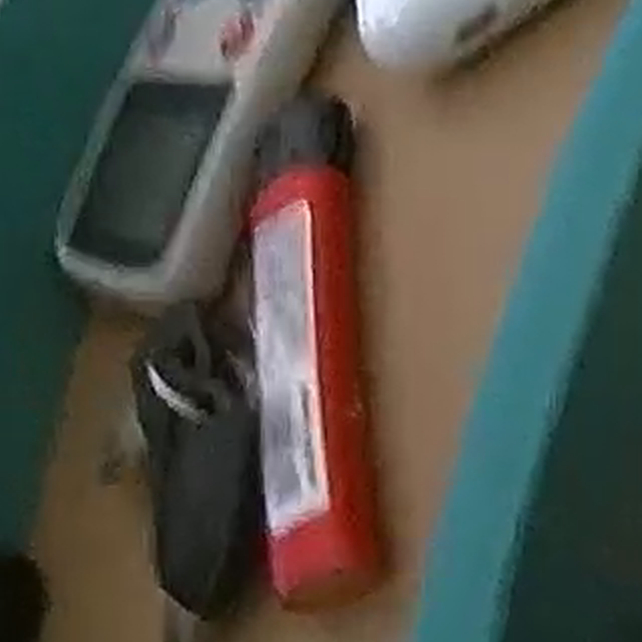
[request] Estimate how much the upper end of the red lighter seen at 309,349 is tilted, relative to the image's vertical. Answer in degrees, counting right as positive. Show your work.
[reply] Ends: upper 309,93; lower 334,604
Result: -3
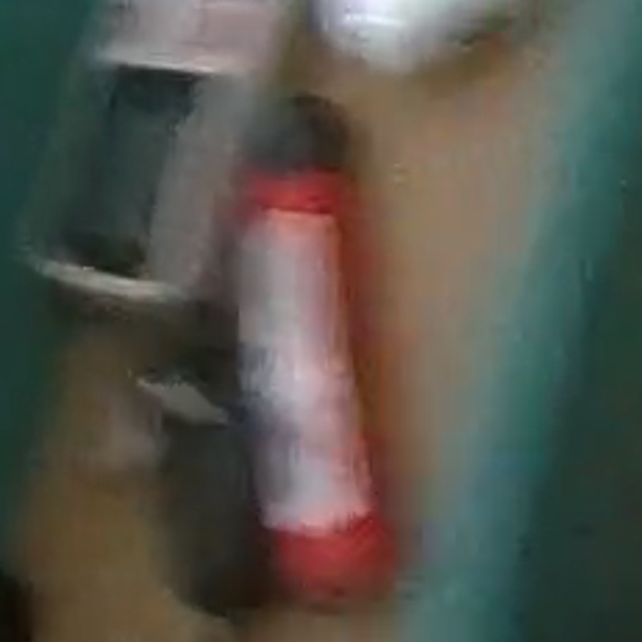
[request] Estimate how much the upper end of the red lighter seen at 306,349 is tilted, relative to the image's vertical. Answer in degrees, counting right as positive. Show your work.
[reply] Ends: upper 296,93; lower 336,604
Result: -5
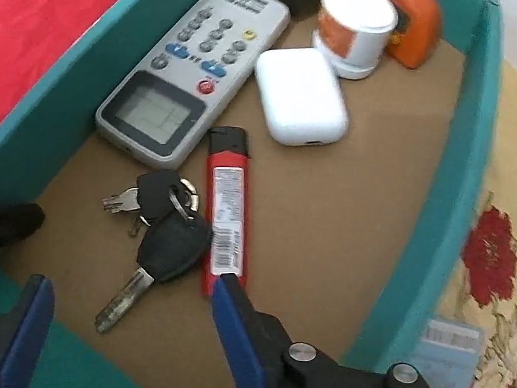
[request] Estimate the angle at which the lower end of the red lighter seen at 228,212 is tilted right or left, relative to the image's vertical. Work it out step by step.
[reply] Ends: lower 224,297; upper 229,126
Result: 2 deg left
